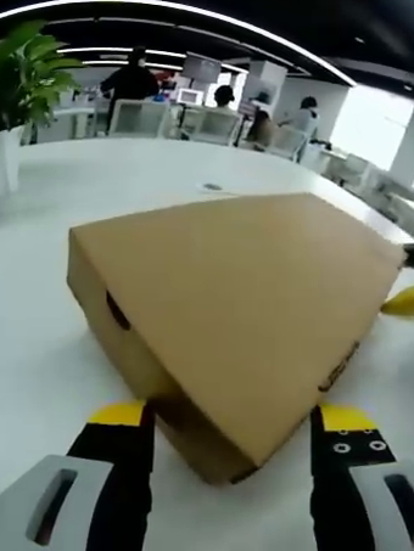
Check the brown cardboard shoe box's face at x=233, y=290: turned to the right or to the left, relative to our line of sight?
right

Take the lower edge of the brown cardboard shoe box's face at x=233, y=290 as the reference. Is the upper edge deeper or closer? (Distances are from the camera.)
deeper

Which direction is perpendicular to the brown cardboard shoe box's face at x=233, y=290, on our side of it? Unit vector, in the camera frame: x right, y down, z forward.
(0.20, -0.73, -0.65)

